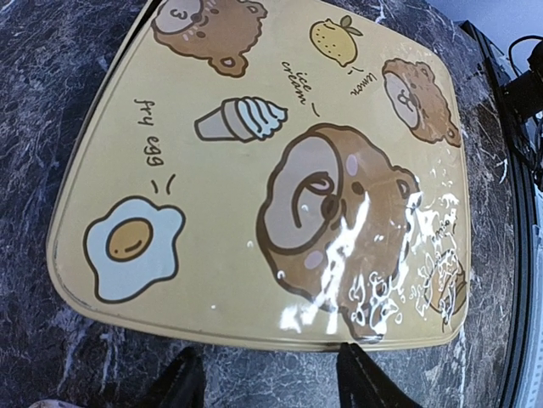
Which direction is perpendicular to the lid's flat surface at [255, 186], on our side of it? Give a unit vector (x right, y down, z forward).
x=0.36, y=-0.26, z=-0.90
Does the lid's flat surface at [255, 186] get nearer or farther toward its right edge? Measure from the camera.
Farther.
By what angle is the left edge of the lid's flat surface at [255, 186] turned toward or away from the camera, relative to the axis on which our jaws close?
Toward by 21 degrees.
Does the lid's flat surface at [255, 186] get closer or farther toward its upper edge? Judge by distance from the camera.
Farther.
